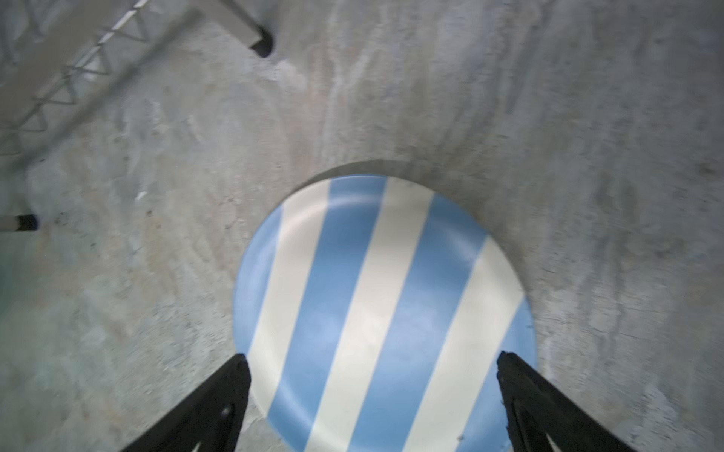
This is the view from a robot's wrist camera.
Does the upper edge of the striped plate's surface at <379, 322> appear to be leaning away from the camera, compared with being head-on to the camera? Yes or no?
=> no
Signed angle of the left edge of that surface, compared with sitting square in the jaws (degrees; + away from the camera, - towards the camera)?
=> 15
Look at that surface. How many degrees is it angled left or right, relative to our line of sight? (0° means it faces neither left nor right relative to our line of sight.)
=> 14 deg left
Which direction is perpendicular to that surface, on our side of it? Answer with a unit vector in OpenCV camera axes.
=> x=-0.29, y=0.11, z=-0.95
